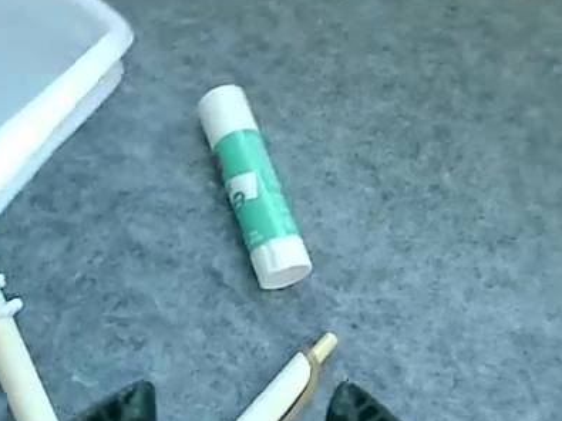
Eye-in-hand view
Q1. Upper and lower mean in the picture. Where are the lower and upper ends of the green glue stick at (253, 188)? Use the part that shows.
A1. (288, 286) and (216, 88)

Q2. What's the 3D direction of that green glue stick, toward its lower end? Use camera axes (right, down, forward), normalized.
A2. (0.33, 0.85, -0.42)

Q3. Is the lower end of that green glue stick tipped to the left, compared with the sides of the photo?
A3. nope

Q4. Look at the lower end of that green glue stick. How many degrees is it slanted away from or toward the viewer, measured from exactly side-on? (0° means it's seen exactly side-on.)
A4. toward the viewer by 28°

